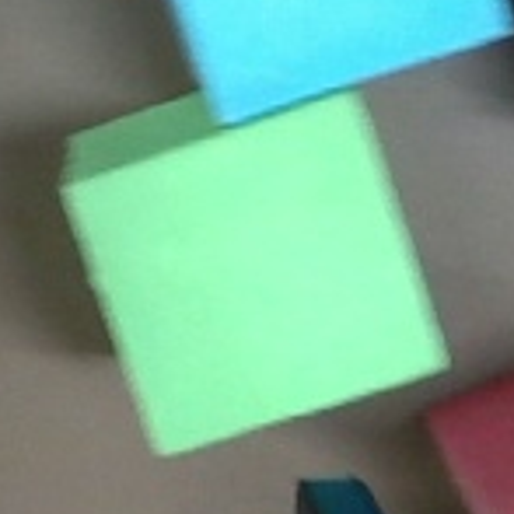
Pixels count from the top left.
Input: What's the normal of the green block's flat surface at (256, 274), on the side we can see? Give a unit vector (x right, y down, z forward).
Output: [0.13, 0.28, -0.95]
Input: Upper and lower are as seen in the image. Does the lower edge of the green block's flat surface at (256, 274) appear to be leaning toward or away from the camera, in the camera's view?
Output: away from the camera
